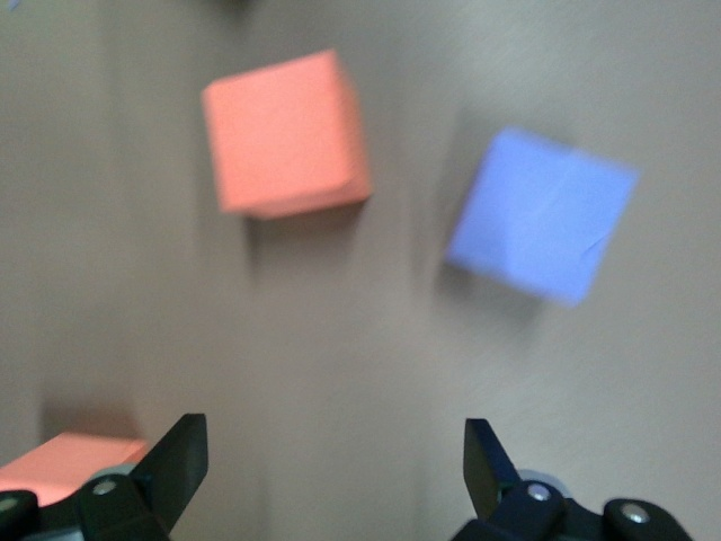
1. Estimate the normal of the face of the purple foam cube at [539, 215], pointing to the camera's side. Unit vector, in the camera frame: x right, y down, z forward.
[-0.14, 0.05, -0.99]
